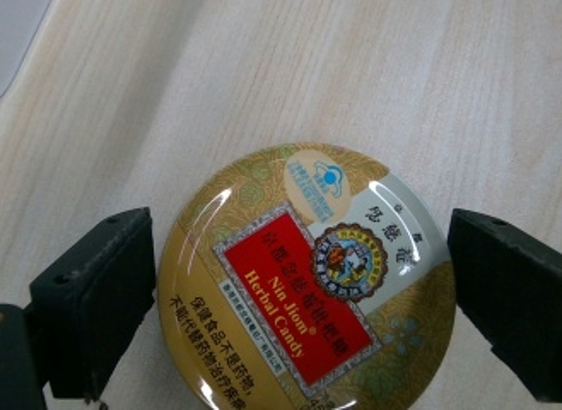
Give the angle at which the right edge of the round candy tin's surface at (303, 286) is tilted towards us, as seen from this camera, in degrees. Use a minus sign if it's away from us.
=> -7
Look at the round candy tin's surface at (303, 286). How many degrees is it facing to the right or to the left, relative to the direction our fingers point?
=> Right by 2 degrees
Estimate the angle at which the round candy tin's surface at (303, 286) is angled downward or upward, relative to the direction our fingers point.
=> Up by 24 degrees
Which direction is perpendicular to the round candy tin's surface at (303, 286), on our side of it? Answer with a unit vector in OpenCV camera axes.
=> (0.07, -0.12, -0.99)
